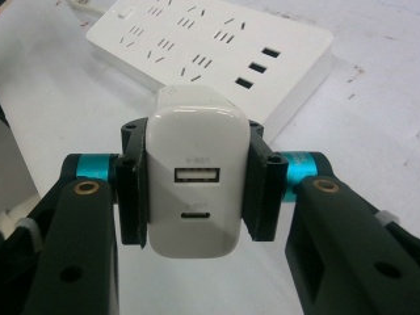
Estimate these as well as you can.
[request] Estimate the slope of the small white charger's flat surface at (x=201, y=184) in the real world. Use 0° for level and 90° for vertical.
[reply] 48°
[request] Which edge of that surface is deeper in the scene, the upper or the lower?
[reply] the lower edge
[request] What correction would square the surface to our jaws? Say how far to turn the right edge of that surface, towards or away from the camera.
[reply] turn it 2° away from the camera
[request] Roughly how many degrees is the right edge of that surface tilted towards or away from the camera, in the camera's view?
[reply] 5° away from the camera
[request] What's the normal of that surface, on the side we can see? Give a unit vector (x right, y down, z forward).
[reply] x=0.12, y=0.31, z=-0.94
